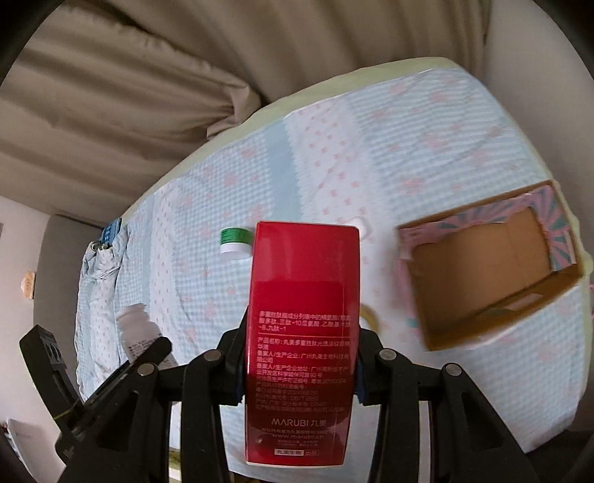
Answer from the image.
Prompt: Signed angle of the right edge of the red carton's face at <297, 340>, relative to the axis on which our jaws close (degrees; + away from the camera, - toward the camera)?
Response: -1

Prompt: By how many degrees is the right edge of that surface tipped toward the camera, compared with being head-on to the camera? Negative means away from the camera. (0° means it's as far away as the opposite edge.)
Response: 0

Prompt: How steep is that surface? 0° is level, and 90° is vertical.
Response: 25°

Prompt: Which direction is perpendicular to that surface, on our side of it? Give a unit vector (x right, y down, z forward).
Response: [0.00, -0.30, -0.95]

